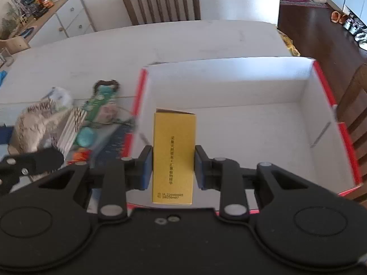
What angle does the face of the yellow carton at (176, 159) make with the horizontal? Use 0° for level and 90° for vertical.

36 degrees

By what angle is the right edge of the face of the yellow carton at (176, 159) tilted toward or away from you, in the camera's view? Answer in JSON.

{"direction": "away", "degrees": 4}

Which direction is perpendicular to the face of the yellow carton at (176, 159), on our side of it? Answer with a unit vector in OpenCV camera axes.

[0.11, 0.06, -0.99]

